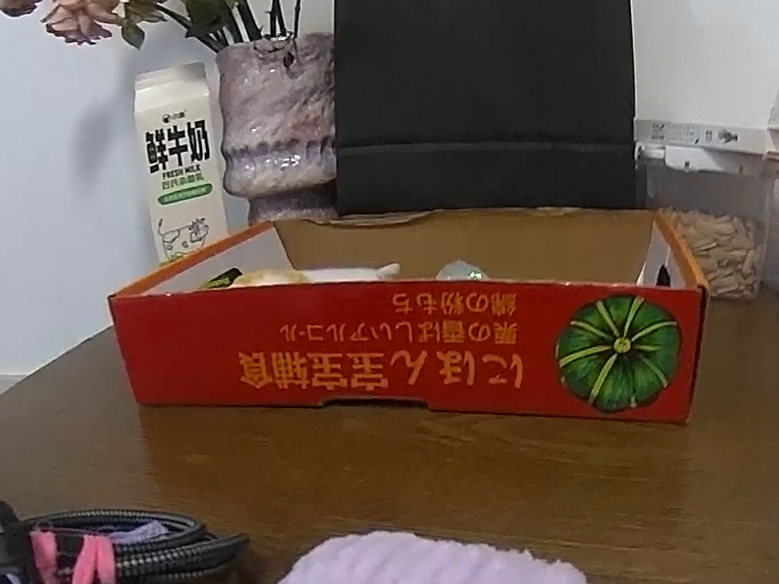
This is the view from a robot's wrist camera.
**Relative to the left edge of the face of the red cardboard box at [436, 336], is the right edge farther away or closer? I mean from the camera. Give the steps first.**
Normal (right, down, forward): x=-0.28, y=0.33, z=-0.90
Result: Closer.

